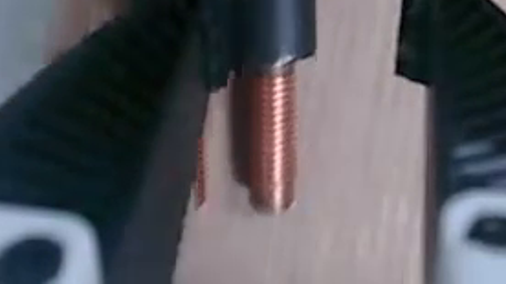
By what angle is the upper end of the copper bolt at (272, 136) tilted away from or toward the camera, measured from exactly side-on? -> 23 deg toward
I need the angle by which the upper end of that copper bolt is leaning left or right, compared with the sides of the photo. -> 2 deg left
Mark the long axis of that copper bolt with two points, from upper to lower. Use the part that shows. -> (270, 65) and (274, 211)
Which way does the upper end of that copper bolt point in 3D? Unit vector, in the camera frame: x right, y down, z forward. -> x=-0.04, y=-0.92, z=-0.40
